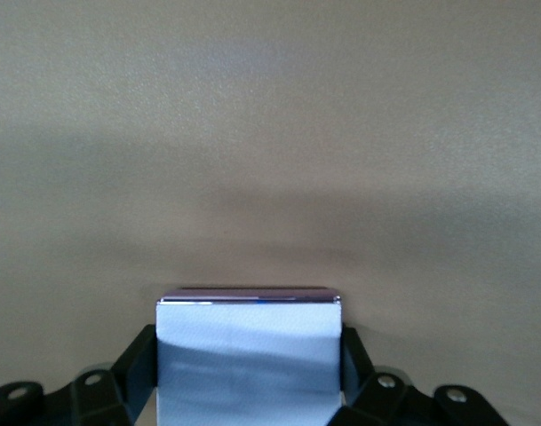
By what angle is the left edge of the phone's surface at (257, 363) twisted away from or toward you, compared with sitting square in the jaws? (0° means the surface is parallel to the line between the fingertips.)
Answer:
away by 1 degree
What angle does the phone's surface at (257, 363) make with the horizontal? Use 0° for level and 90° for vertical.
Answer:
11 degrees
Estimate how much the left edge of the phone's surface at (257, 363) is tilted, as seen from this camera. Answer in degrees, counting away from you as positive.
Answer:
3
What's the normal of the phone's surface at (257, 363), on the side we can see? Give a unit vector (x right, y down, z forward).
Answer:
(-0.02, -0.04, -1.00)
